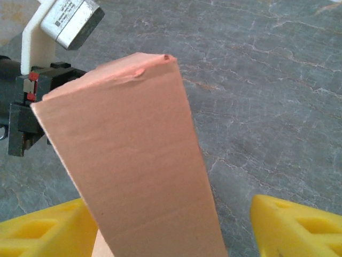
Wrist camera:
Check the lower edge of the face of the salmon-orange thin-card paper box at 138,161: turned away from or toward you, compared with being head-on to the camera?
Away

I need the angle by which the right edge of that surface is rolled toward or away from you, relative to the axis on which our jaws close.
12° away

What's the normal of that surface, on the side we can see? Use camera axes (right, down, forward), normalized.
[0.20, 0.34, -0.92]

